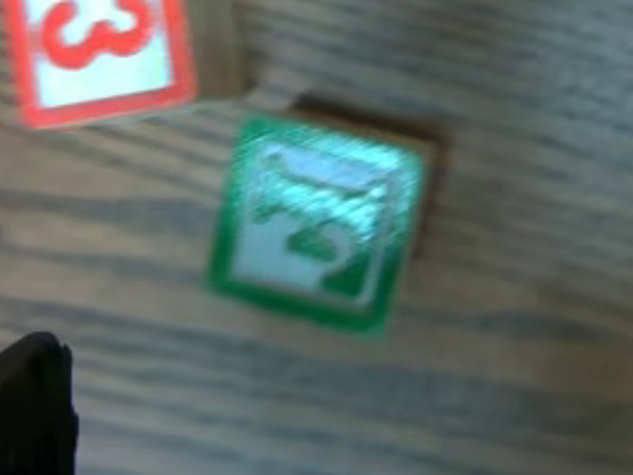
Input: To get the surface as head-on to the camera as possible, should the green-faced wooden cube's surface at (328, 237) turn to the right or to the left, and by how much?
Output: turn it 10° to the right
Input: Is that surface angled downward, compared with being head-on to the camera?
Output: yes
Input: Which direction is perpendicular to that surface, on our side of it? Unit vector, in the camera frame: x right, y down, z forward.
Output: x=-0.19, y=0.15, z=-0.97
